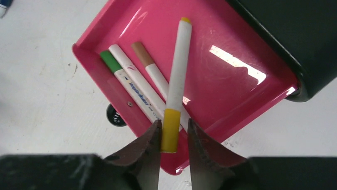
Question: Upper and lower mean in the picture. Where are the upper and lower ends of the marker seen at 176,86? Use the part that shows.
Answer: 186,17 and 167,152

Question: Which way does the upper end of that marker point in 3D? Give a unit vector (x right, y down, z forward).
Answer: [0.15, -0.91, 0.38]

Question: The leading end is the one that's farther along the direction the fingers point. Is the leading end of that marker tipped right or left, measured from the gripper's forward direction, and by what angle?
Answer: 8° right

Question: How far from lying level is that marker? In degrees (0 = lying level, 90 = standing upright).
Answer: 20°

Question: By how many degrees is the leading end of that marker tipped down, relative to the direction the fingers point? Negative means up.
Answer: -19

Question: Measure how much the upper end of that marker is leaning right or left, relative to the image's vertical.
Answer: 8° right

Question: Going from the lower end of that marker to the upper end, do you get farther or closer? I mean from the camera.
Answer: farther

